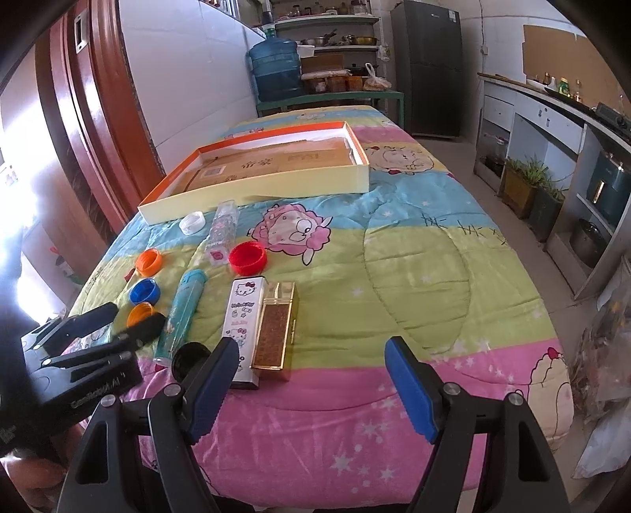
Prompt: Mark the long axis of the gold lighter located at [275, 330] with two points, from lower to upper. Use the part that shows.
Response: [269, 379] and [282, 280]

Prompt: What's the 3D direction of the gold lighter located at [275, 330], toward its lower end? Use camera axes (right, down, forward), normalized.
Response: x=-0.04, y=0.73, z=-0.68

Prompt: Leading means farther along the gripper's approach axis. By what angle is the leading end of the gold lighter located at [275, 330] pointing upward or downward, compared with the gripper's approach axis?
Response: Up by 37 degrees.

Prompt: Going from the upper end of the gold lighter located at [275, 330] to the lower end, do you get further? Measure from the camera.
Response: Nope.

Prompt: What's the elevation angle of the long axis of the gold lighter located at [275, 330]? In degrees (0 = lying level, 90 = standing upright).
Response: 3 degrees.

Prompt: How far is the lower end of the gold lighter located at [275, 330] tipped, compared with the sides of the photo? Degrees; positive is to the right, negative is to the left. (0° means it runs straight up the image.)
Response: -7

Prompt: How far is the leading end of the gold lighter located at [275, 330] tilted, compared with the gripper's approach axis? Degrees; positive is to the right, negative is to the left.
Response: 3

